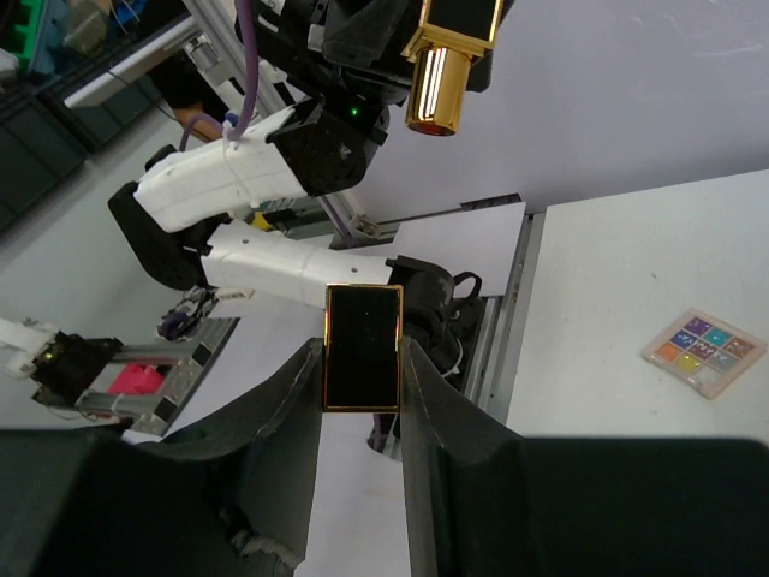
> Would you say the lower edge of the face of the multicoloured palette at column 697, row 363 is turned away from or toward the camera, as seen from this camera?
Toward the camera
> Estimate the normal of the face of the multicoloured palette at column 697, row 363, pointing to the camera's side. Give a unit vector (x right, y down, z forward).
[-0.44, -0.66, -0.61]
